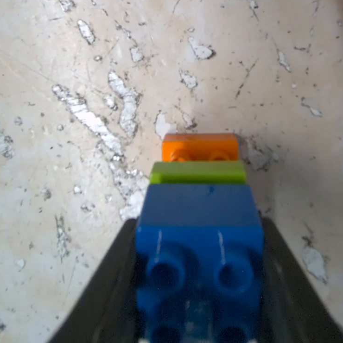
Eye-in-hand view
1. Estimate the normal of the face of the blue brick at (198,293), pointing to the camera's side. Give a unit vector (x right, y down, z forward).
x=0.00, y=0.27, z=-0.96
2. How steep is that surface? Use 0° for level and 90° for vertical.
10 deg.
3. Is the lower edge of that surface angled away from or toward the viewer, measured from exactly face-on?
Away.
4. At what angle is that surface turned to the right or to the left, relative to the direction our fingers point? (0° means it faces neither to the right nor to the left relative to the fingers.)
3 deg right.
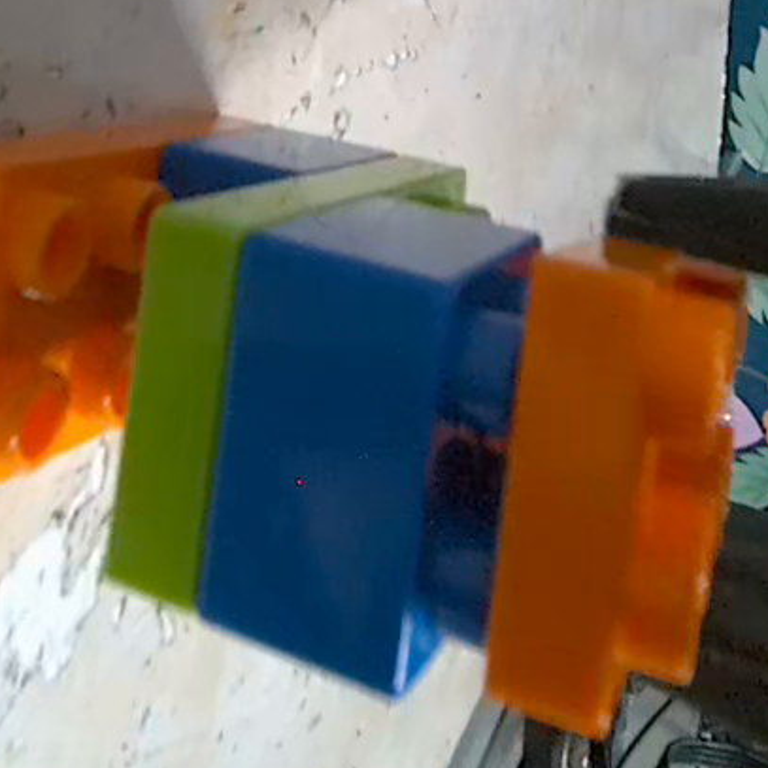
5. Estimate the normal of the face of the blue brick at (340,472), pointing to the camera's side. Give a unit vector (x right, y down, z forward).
x=-0.32, y=0.24, z=-0.92
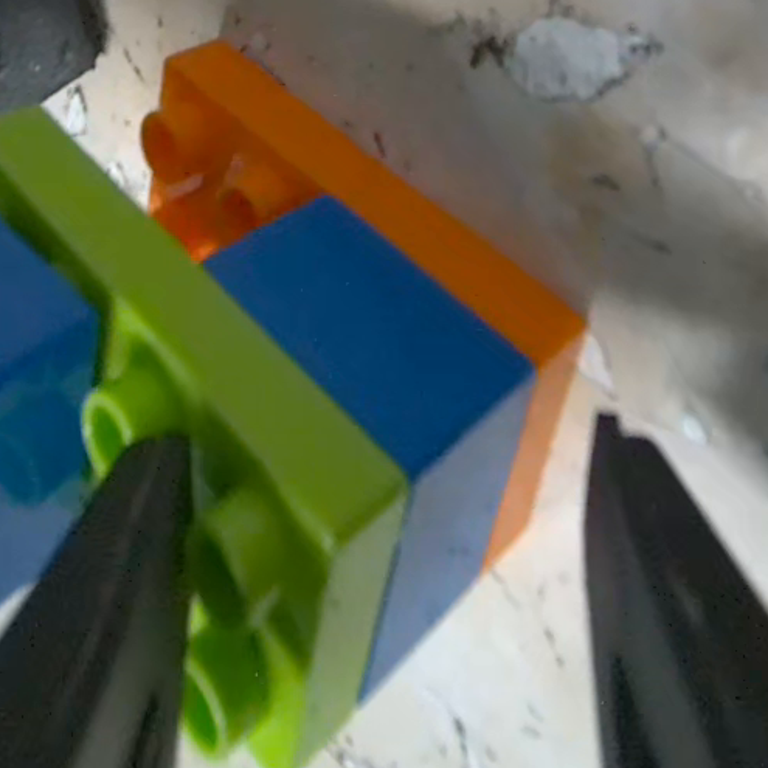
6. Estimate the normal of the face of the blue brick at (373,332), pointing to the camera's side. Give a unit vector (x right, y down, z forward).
x=0.19, y=-0.63, z=-0.75
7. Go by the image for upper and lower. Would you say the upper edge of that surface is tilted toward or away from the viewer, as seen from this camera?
Away.
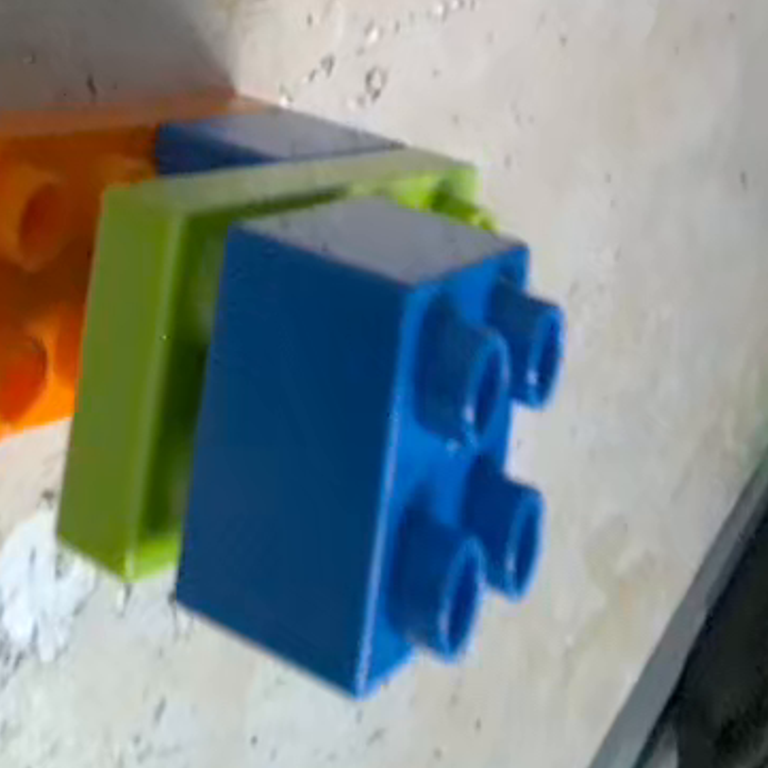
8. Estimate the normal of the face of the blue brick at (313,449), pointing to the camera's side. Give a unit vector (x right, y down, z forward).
x=-0.36, y=0.20, z=-0.91
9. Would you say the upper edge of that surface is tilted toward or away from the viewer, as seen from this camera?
Toward.
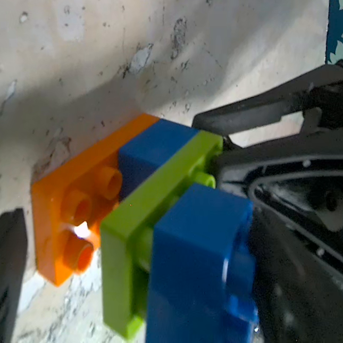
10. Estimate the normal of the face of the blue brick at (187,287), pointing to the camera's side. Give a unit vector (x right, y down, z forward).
x=-0.36, y=0.45, z=-0.82
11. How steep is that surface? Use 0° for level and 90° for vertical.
79 deg.
